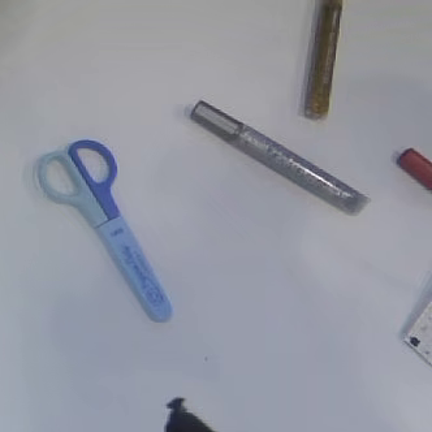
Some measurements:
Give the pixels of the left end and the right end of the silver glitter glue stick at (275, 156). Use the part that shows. (194, 106) and (361, 209)
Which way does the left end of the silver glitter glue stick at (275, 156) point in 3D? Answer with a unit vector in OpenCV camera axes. [-0.81, -0.53, -0.24]
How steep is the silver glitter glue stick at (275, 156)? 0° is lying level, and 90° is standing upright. 1 deg.
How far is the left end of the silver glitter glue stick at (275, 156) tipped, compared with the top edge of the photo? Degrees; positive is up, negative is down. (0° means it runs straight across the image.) 32
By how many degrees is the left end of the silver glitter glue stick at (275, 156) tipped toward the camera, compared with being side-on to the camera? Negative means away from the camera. 15
